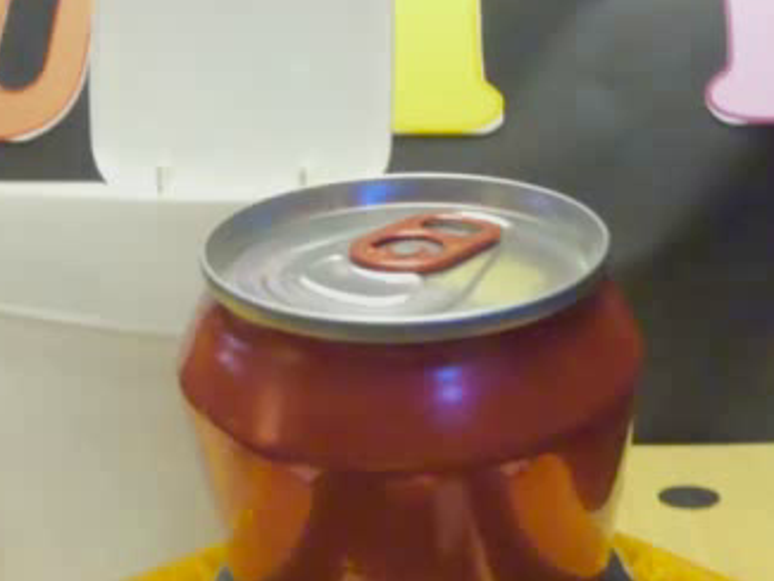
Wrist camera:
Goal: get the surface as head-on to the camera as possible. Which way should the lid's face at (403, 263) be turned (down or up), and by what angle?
turn it down by 63°
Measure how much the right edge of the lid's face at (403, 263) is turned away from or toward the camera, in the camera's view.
toward the camera by 7°
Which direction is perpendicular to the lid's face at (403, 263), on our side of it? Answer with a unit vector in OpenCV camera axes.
x=-0.06, y=-0.87, z=-0.48
